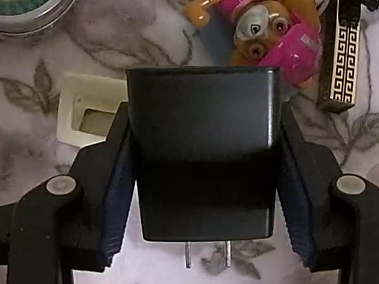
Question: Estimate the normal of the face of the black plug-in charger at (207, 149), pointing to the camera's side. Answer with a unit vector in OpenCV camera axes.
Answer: x=-0.05, y=0.26, z=-0.96

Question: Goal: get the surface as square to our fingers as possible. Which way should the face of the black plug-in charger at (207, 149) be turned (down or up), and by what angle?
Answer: turn it 19° down

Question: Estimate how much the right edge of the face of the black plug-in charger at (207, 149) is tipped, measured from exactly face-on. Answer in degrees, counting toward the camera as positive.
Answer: 0

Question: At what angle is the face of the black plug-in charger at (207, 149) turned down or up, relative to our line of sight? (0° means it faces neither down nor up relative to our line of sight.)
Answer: 16° down

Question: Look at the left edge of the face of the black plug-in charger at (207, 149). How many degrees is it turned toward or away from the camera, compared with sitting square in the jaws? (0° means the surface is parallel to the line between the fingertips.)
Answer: 2° away

